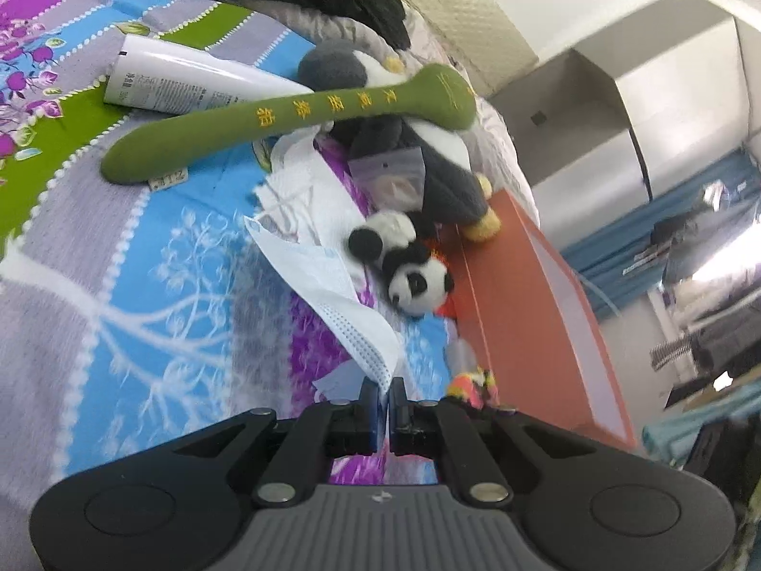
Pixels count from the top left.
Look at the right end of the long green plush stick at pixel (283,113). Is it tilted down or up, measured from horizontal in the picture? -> up
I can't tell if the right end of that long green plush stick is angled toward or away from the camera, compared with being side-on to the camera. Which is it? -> away
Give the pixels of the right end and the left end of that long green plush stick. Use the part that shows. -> (474,93) and (101,172)
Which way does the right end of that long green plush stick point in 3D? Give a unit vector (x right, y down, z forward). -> x=0.65, y=-0.44, z=0.62
